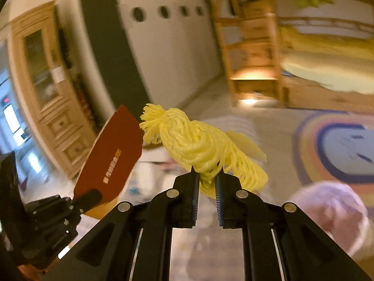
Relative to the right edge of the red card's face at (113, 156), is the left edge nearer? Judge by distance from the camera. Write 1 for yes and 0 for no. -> 1
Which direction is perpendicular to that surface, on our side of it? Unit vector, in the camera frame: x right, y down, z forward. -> (0.79, 0.01, -0.62)
